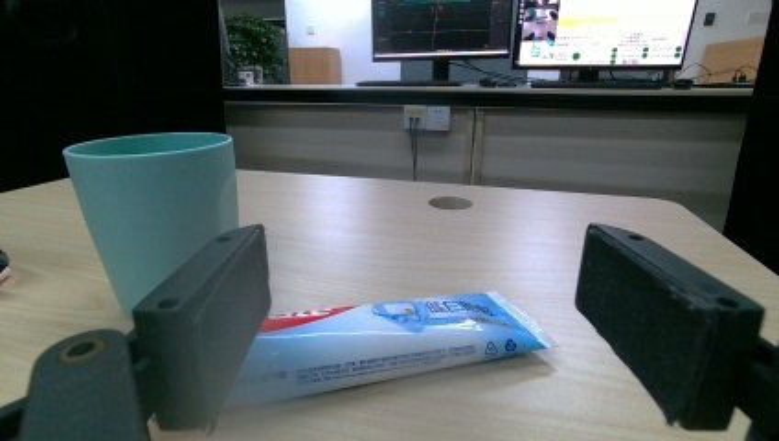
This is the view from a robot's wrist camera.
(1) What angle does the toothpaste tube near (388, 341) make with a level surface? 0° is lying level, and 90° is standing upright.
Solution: 5 degrees
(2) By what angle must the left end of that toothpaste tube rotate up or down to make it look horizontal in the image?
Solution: turn it 8 degrees up
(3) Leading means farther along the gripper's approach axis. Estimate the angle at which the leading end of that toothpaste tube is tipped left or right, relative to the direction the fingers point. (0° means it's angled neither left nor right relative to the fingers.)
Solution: 71 degrees right
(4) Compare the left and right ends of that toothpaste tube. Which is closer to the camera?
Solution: left
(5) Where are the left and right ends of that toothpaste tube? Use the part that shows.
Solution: (225, 365) and (547, 317)
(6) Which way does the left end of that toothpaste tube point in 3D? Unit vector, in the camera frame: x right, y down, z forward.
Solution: x=-0.94, y=0.04, z=-0.34
